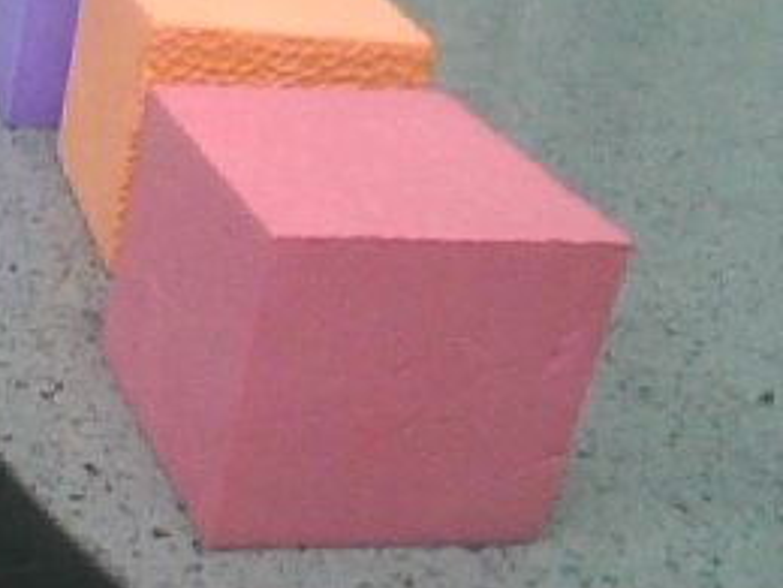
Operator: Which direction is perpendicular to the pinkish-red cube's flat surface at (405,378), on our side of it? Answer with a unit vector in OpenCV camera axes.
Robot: [0.38, 0.51, -0.77]
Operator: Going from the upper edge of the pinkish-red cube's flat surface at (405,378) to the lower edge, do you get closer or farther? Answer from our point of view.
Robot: Farther.
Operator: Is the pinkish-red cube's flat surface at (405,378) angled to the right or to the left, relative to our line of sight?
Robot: Right.
